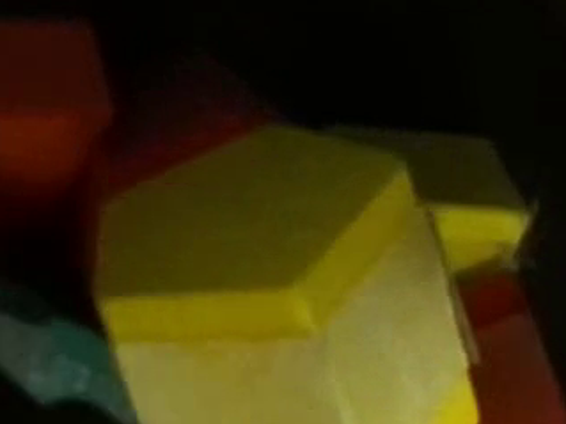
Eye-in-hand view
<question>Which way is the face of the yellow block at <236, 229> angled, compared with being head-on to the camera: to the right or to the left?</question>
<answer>Left</answer>
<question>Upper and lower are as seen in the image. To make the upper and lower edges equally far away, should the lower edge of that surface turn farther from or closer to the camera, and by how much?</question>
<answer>Turn it 55 degrees farther from the camera</answer>
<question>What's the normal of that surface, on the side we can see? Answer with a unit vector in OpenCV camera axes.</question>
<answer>x=-0.13, y=-0.81, z=-0.57</answer>
